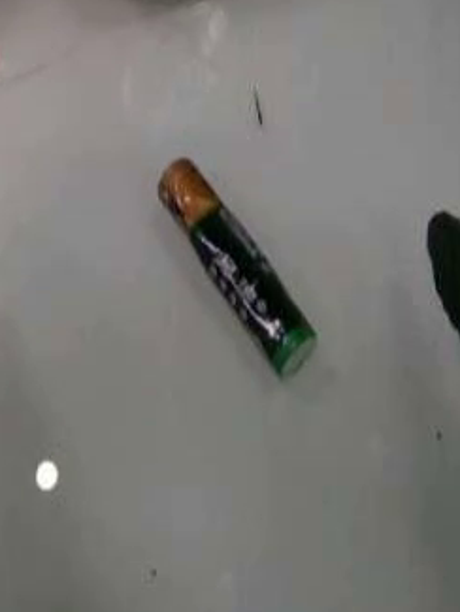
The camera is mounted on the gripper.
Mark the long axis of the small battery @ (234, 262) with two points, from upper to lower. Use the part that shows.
(168, 167) and (303, 362)
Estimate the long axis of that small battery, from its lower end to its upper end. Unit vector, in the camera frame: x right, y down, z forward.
[-0.61, -0.71, 0.35]
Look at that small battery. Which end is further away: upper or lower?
Upper.
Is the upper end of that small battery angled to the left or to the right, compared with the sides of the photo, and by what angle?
35 degrees left.
